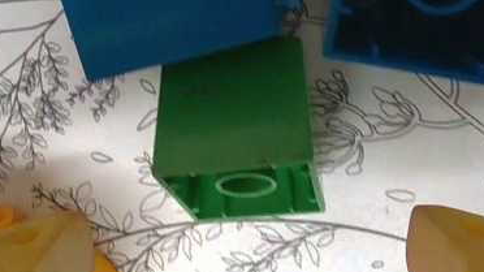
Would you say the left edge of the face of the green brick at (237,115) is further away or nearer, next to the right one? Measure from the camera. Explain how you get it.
Normal (right, down, forward): (-0.20, -0.46, -0.87)
Result: further away
